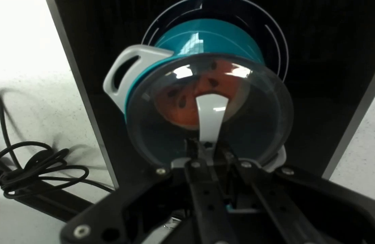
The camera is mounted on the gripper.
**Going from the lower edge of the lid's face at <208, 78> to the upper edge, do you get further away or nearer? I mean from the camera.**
Nearer

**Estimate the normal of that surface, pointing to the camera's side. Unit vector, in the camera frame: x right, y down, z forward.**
(0.03, 0.56, -0.83)

